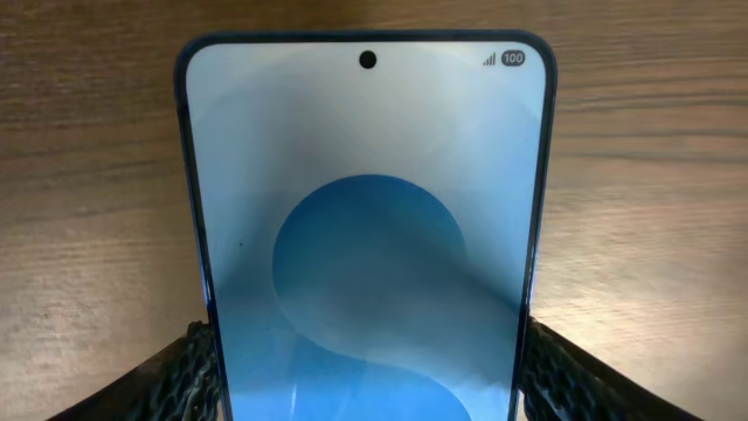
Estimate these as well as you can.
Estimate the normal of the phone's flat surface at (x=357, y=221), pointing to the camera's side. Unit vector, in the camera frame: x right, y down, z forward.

[0.05, 0.23, -0.97]

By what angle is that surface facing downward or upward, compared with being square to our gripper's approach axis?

13° up

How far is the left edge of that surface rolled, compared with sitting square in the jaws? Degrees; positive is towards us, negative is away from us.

3

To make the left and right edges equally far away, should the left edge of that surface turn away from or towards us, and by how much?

0°

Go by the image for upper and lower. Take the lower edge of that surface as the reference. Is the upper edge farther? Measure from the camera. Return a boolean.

false

